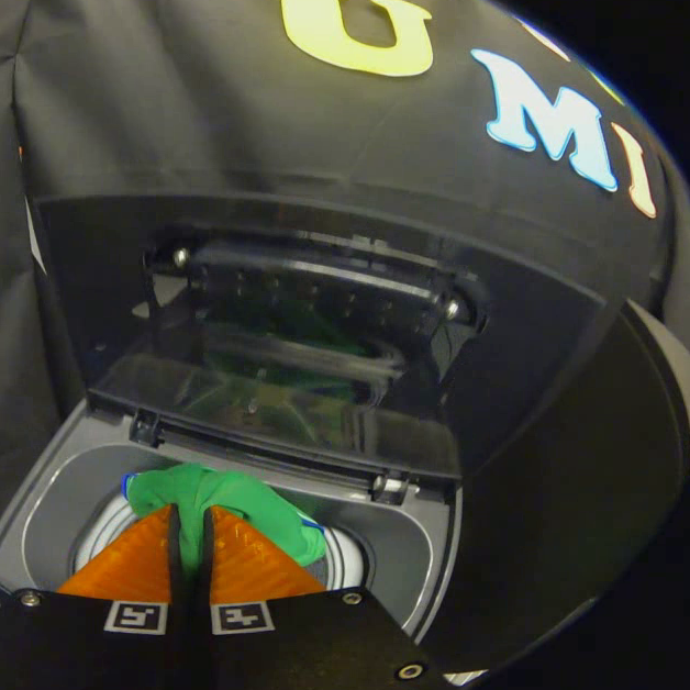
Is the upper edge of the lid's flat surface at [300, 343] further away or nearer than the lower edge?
nearer

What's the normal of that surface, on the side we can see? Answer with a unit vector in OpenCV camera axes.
(-0.03, 0.59, -0.81)

